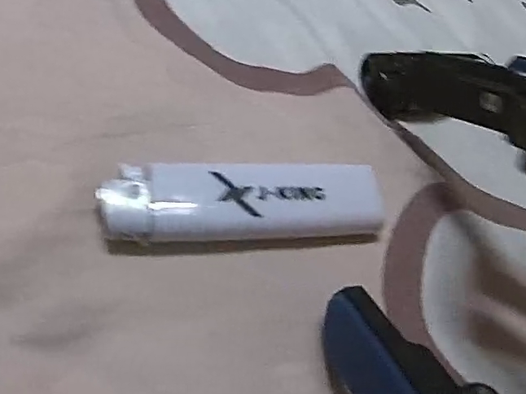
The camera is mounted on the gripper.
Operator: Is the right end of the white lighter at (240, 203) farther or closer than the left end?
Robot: Farther.
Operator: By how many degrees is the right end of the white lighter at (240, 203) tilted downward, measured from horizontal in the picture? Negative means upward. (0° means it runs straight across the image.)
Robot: 0
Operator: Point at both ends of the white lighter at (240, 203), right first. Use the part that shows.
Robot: (383, 202) and (96, 201)
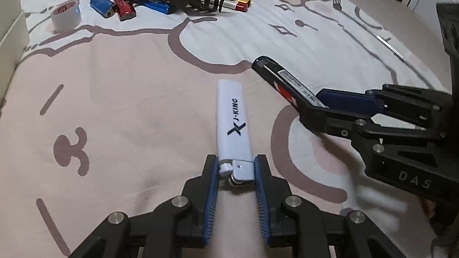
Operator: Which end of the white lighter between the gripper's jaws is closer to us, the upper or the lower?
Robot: The lower end.
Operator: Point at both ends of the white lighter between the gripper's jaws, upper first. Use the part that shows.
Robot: (229, 78) and (238, 185)
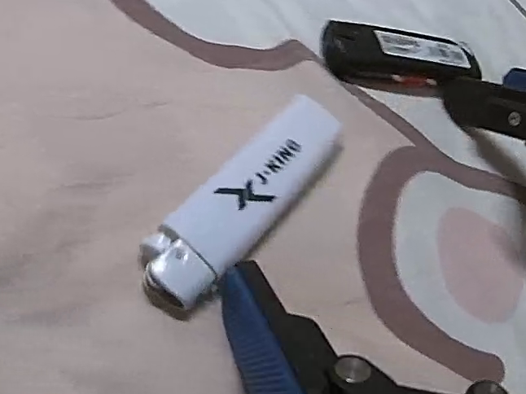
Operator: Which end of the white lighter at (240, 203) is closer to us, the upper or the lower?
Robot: The lower end.
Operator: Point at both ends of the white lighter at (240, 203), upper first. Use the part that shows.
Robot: (327, 111) and (148, 291)
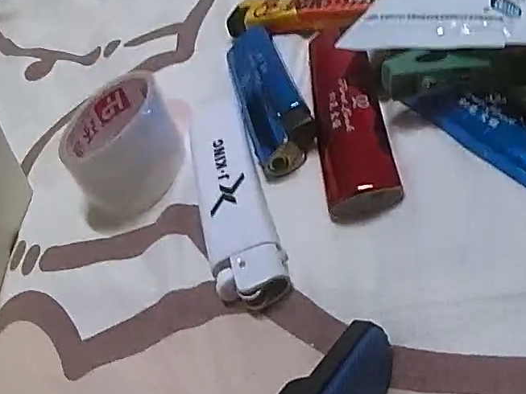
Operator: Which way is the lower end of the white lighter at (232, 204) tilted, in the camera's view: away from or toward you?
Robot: Toward.
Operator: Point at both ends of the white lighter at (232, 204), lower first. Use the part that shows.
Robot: (260, 308) and (214, 98)
